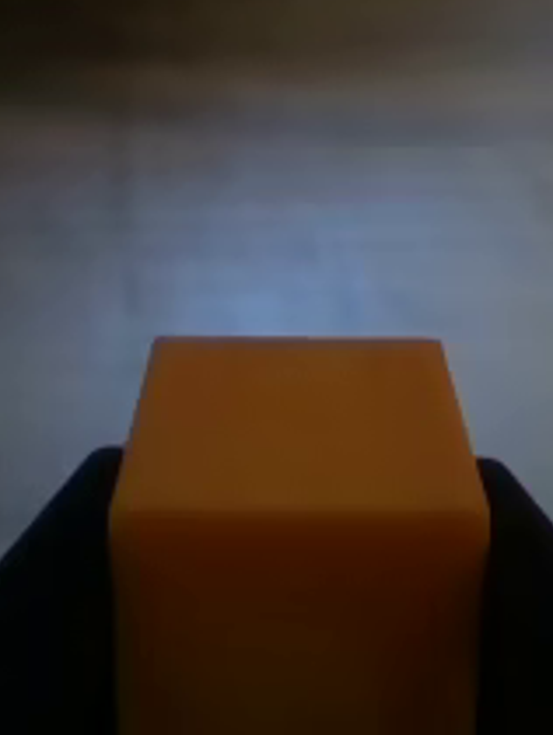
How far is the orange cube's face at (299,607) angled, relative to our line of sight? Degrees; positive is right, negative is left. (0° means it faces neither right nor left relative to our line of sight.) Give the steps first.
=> Normal (right, down, forward): [0.00, 0.43, -0.90]
Result: 1
